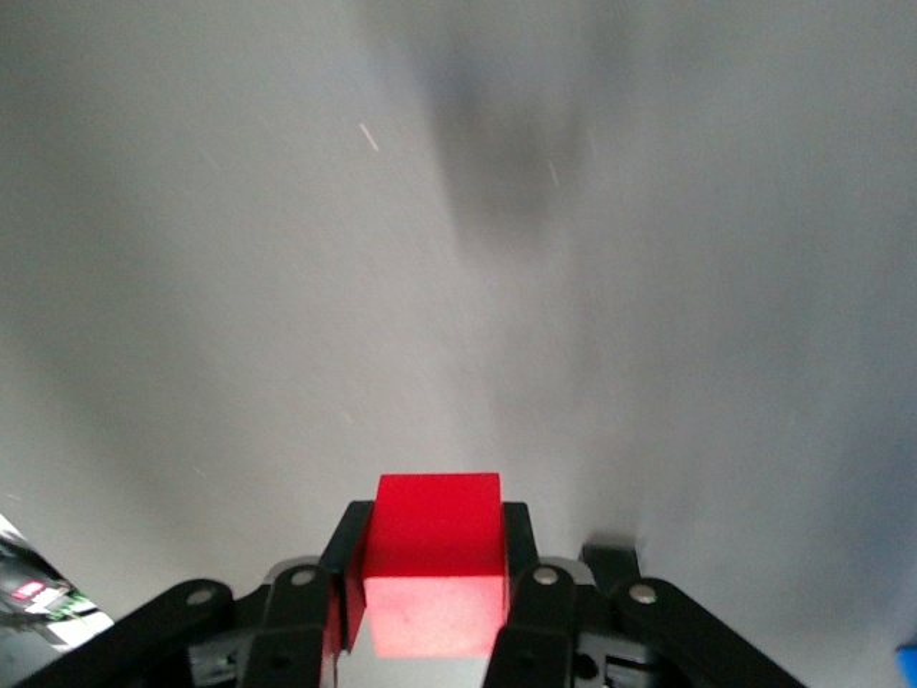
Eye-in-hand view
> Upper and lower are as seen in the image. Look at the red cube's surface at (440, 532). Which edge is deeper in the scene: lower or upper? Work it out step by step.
Normal (right, down, forward): (-0.04, -0.86, -0.52)
Result: upper
